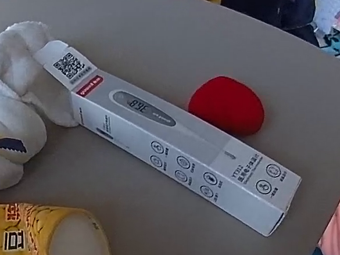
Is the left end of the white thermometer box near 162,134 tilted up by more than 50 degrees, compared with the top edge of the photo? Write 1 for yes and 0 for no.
0
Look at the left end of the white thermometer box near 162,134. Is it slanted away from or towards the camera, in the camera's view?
away
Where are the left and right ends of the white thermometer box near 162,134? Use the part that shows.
33,59 and 285,216
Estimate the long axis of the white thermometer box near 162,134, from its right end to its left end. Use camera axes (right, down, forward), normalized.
x=-0.80, y=-0.48, z=0.34
